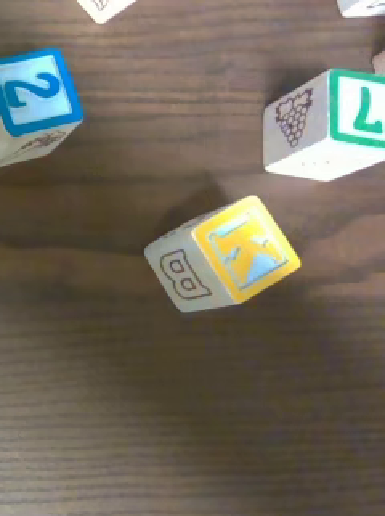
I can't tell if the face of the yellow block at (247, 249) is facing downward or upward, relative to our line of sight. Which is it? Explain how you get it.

Normal (right, down, forward): (0.56, -0.21, -0.80)
Result: Upward

